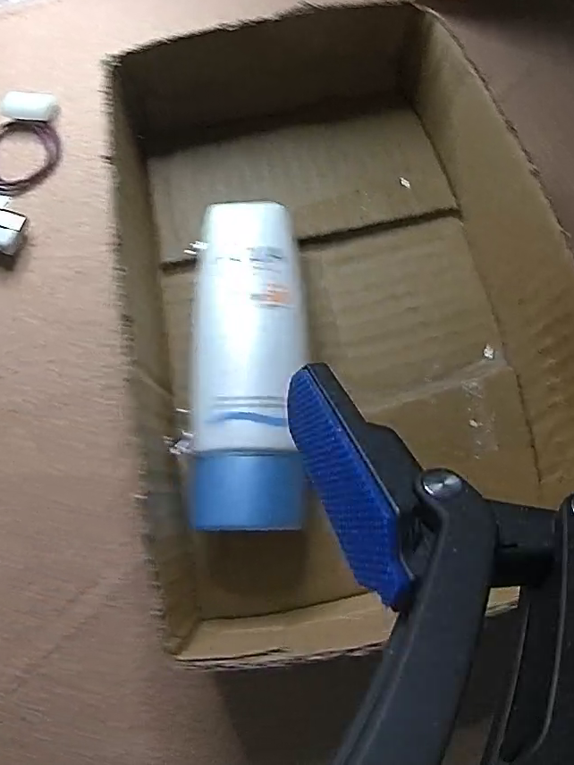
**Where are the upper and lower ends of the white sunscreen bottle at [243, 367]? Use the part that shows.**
[245, 201] and [233, 532]

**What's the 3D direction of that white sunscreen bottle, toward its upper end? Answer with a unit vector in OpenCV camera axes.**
[-0.01, -0.95, 0.31]

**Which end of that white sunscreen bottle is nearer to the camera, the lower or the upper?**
lower

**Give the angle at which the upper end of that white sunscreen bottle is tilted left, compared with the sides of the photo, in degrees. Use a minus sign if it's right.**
-2

